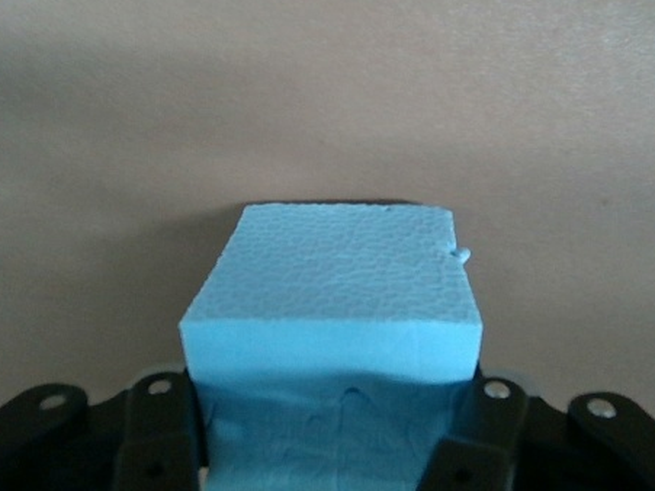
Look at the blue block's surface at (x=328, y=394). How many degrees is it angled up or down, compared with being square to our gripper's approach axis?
Down by 10 deg.

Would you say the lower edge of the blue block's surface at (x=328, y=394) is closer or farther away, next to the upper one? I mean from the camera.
Farther away.

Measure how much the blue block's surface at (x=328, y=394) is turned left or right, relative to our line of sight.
Left by 3 deg.

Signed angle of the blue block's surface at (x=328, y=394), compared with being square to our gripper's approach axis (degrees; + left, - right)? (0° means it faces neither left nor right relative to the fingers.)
-2

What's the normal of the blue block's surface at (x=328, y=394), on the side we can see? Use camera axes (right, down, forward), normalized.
[-0.05, 0.41, -0.91]

